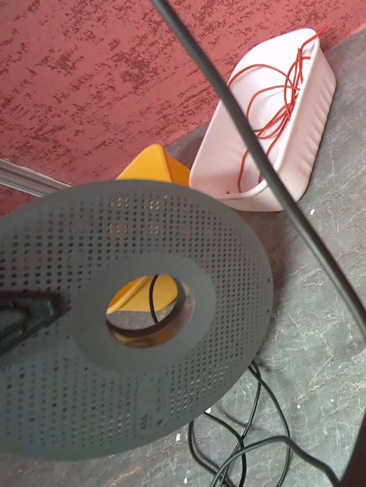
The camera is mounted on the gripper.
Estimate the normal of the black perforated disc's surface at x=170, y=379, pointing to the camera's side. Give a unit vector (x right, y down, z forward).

x=0.18, y=0.05, z=-0.98

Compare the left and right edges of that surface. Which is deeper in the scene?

right

